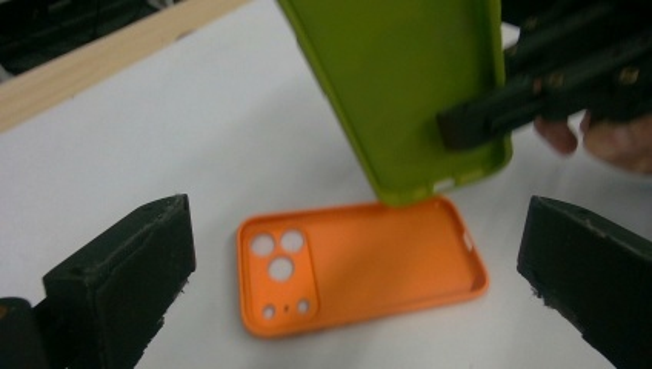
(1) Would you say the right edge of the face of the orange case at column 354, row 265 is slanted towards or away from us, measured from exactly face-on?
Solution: Away.
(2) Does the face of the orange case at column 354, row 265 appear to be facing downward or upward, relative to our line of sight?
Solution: Up.
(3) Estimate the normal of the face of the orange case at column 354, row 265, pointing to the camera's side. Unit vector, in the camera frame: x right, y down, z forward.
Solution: x=0.08, y=-0.58, z=-0.81
